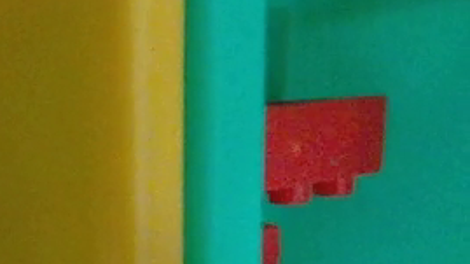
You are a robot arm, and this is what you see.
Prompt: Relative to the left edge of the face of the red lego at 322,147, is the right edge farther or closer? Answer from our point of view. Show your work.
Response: Normal (right, down, forward): [0.74, 0.02, -0.67]
Result: Farther

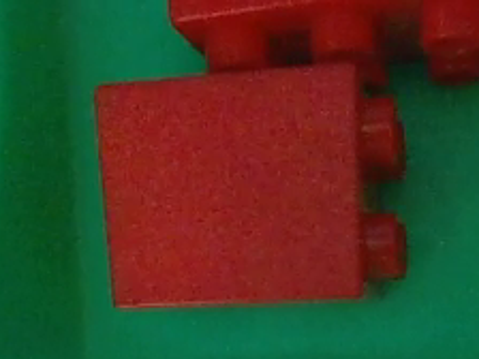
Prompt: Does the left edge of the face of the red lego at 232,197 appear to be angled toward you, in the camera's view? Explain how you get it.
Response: Normal (right, down, forward): [-0.26, -0.15, -0.95]
Result: No

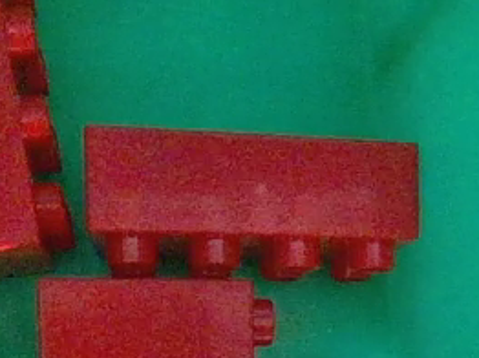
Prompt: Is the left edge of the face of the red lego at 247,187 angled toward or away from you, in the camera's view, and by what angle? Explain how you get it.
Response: Normal (right, down, forward): [0.12, -0.27, -0.96]
Result: Toward by 8 degrees

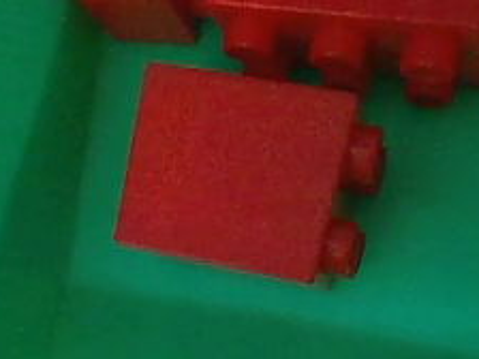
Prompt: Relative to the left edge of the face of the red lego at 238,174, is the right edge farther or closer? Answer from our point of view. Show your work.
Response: Normal (right, down, forward): [-0.20, -0.18, -0.96]
Result: Closer

